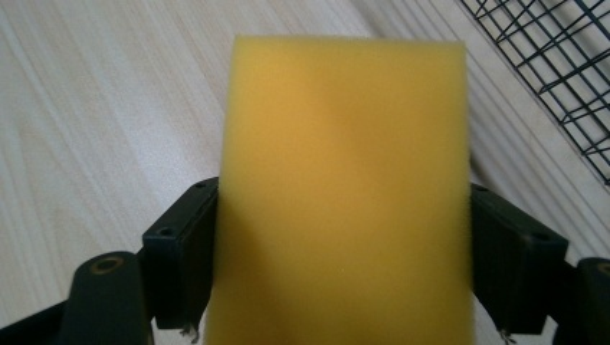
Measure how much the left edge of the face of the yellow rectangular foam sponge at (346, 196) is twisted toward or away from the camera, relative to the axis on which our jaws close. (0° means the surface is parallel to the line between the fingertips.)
Away from the camera by 1 degree

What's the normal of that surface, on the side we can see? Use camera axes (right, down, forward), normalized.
x=-0.01, y=-0.11, z=-0.99

